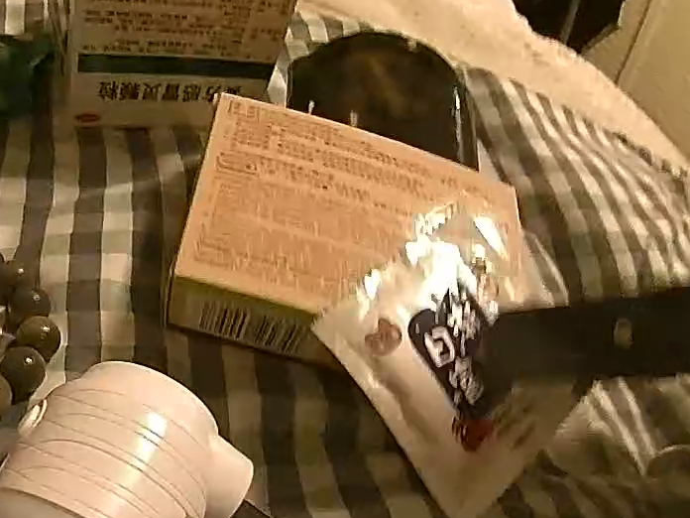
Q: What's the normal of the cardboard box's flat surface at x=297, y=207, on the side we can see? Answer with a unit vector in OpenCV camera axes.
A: [0.28, -0.64, -0.72]
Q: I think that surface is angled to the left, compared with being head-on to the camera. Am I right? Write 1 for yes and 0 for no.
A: 0
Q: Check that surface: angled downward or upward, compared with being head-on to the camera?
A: Upward.
